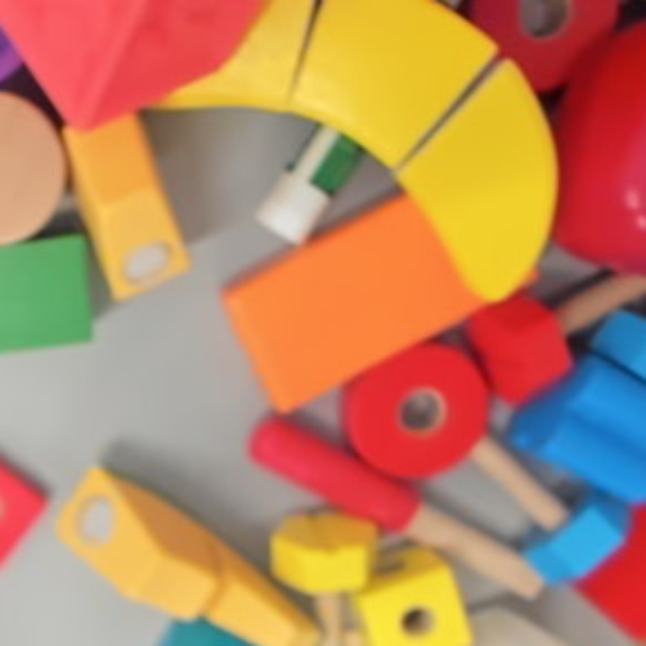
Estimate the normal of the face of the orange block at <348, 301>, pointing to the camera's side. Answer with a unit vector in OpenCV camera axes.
x=0.22, y=0.12, z=-0.97
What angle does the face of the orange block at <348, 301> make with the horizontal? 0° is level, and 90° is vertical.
1 deg
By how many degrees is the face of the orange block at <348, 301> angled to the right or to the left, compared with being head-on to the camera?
14 deg right
